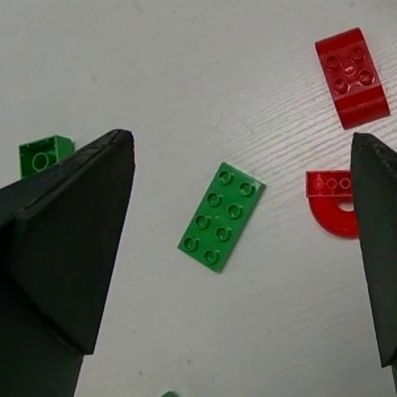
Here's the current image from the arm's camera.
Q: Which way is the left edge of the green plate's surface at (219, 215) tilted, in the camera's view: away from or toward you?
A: away from me
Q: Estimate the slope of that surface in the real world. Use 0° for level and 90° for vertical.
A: 3 deg
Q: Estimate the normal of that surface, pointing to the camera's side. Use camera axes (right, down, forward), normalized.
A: (-0.32, -0.03, -0.95)
